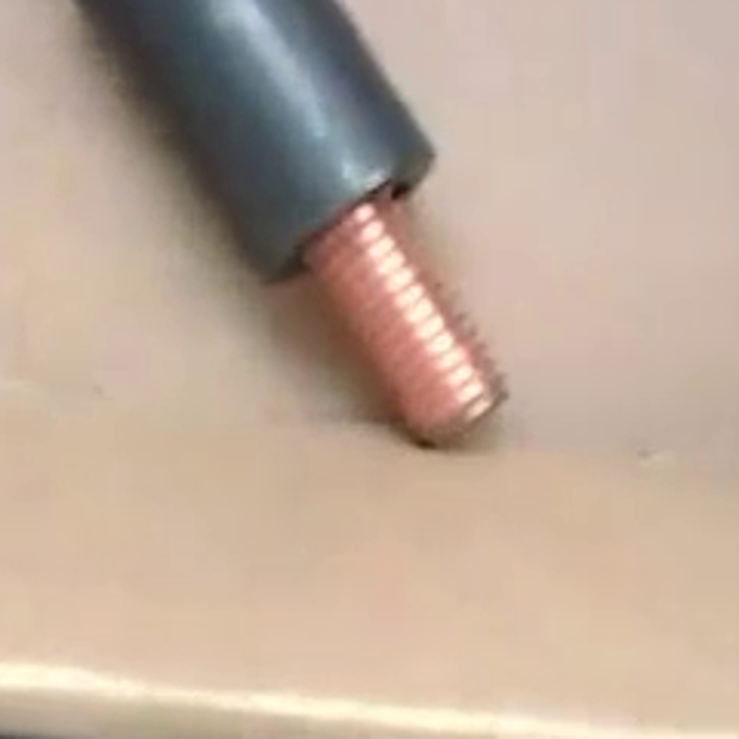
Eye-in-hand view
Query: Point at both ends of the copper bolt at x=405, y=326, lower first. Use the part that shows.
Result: x=476, y=430 and x=333, y=219
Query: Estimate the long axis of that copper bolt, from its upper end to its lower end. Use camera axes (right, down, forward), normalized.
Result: (0.57, 0.81, 0.10)
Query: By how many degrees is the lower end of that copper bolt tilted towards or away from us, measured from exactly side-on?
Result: away by 5 degrees
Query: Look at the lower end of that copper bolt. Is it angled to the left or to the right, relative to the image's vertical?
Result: right
